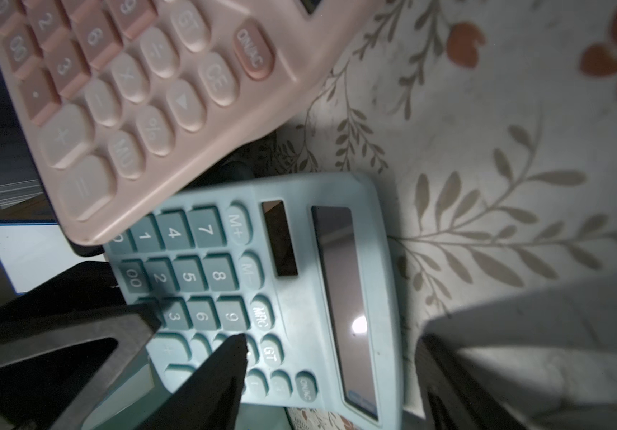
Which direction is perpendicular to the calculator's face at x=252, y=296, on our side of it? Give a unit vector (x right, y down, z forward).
[-0.30, 0.30, -0.91]
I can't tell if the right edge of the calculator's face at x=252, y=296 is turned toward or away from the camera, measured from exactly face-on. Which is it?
toward
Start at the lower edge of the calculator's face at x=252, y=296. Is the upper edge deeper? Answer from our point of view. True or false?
false
